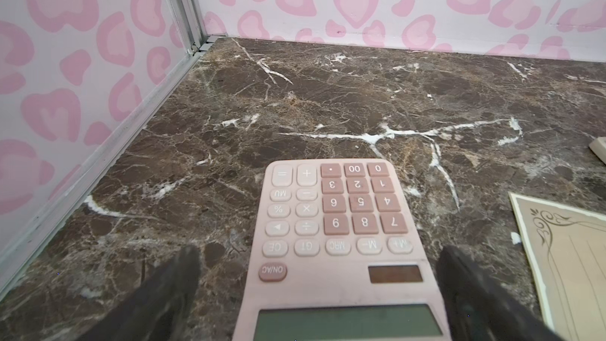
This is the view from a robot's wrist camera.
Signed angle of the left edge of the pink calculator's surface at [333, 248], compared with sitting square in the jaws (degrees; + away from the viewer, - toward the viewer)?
-1
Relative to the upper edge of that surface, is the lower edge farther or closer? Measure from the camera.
closer
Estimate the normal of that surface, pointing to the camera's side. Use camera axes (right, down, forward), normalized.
[-0.02, -0.70, -0.71]
